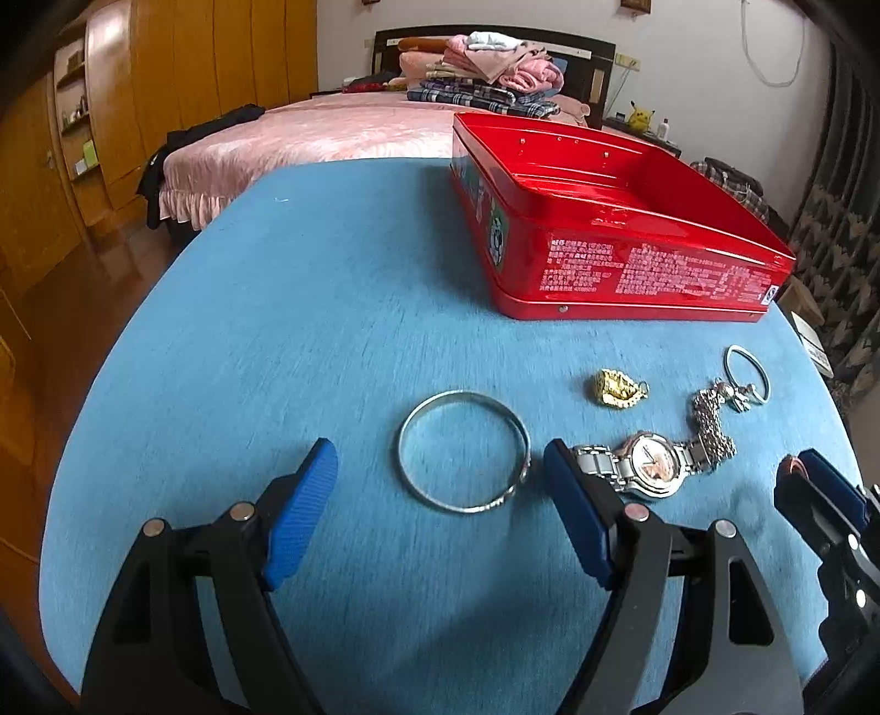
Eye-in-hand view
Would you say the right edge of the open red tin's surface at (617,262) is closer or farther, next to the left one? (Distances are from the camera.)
farther
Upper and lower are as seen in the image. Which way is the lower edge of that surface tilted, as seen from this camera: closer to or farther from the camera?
farther
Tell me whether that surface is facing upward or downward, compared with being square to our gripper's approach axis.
down
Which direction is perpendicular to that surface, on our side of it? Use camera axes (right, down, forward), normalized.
(0.08, 0.76, -0.65)
